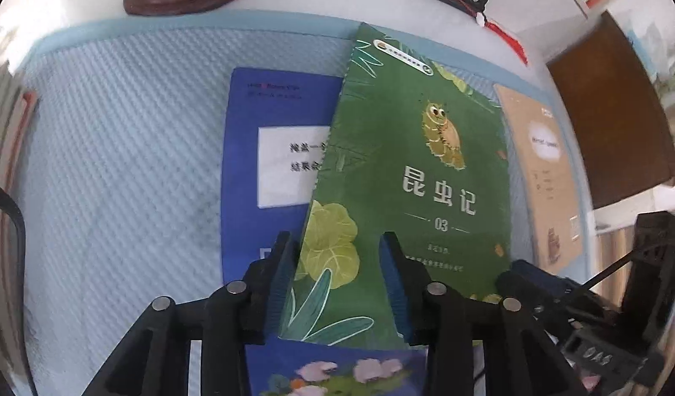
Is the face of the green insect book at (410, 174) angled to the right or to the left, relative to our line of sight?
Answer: to the right
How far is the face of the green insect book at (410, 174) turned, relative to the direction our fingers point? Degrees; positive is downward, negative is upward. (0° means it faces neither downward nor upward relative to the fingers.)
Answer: -35
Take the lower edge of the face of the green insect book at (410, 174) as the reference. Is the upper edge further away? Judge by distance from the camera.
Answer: yes
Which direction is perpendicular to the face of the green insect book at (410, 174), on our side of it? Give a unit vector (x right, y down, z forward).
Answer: (0.32, -0.22, -0.92)
